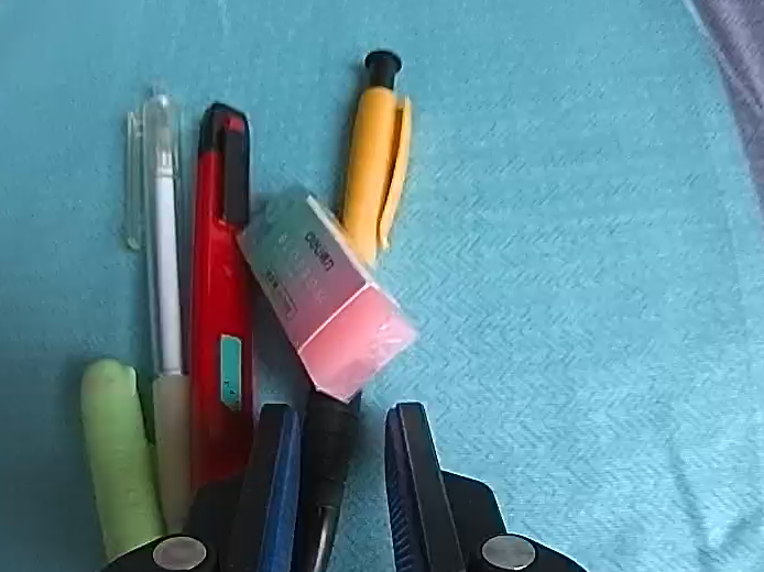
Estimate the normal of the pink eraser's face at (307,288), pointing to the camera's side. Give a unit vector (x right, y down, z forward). (-0.53, -0.42, -0.74)
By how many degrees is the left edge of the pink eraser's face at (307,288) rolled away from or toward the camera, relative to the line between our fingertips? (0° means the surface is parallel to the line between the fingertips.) away by 35°
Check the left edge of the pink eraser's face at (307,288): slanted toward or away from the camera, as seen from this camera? away
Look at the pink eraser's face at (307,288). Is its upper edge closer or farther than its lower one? farther
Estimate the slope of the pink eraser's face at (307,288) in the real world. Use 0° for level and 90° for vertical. 24°
